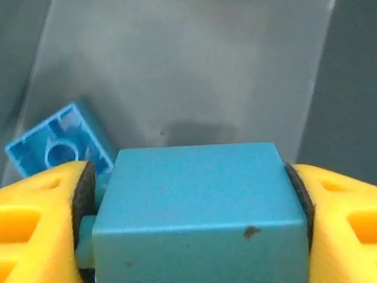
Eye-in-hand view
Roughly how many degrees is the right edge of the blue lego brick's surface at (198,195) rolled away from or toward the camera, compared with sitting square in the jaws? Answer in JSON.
{"direction": "none", "degrees": 0}
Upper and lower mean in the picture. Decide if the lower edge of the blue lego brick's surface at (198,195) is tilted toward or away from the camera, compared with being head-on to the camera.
Toward
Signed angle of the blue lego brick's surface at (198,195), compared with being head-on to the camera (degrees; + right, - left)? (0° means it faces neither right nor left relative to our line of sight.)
0
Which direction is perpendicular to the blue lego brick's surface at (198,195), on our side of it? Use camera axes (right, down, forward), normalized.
[-0.01, -0.90, -0.43]
